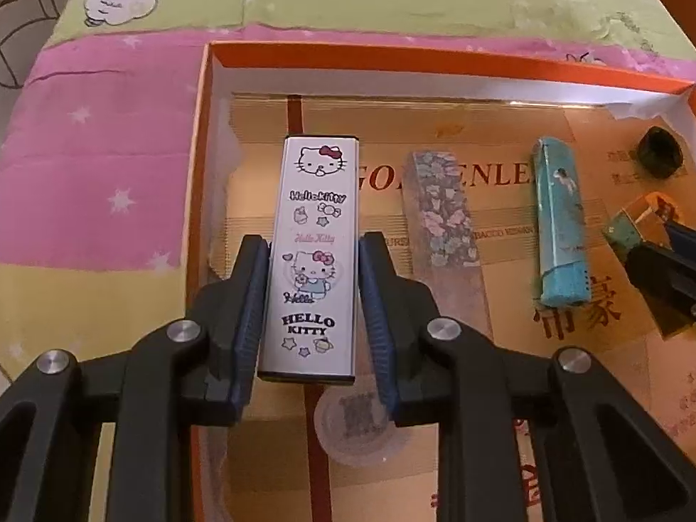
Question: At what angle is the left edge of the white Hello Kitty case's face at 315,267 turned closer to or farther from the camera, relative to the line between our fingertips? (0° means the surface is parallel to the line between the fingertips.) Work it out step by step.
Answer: Normal (right, down, forward): [0.08, -0.35, -0.93]
Line between the fingertips: [1.00, -0.01, 0.09]
Result: 0 deg

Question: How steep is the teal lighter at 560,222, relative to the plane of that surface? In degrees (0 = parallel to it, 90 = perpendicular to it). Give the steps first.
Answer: Ends: upper 549,136; lower 564,309
Axis, lower to upper (right, down, forward): [0.18, -0.90, 0.40]
Other normal: [0.08, -0.35, -0.93]
Result: 2 deg

